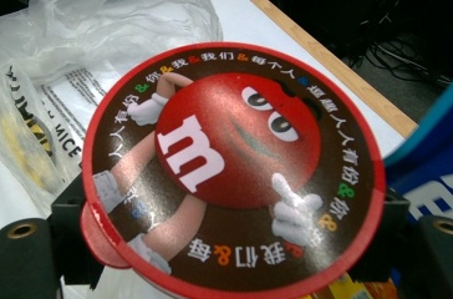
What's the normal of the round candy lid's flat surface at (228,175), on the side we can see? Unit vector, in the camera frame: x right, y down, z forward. [0.12, -0.49, -0.86]
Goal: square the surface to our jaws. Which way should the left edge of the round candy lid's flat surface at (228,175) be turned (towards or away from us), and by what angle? 0°
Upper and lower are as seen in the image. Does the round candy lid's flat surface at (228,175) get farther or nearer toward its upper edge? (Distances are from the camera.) Farther
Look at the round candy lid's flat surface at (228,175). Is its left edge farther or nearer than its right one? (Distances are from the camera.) Nearer
